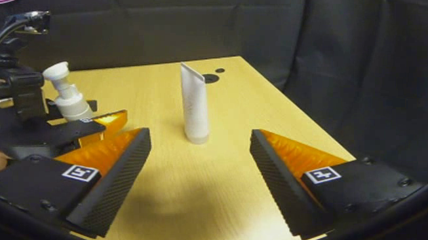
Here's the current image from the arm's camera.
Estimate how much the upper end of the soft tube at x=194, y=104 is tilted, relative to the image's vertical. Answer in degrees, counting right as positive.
-6
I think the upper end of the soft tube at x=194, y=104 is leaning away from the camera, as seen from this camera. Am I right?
nope
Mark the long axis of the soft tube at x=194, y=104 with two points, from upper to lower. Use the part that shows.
x=190, y=63 and x=199, y=144
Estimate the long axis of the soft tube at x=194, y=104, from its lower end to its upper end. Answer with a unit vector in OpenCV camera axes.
[-0.02, -0.75, -0.66]
